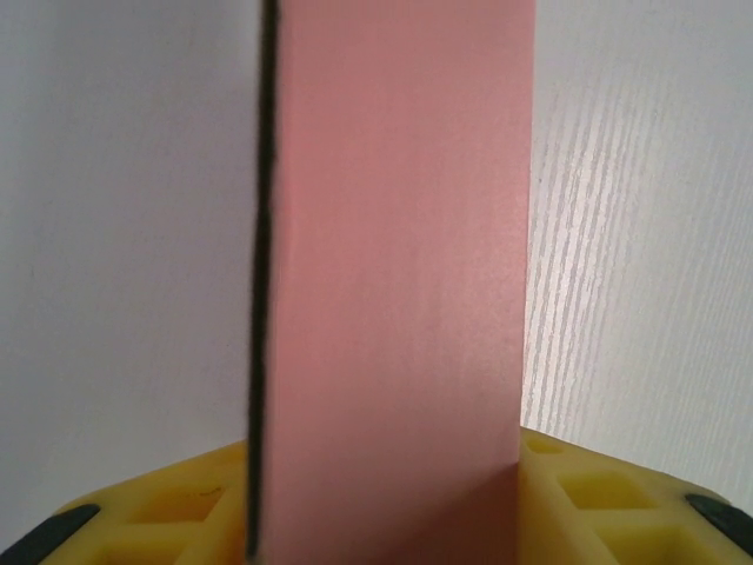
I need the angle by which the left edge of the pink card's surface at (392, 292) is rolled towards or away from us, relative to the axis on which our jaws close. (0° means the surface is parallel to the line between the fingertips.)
10° towards us
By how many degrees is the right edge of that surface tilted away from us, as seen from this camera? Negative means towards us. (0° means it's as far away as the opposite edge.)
12
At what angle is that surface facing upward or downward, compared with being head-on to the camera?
0°
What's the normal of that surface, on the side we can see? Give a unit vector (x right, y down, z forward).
(0.17, -0.01, -0.99)
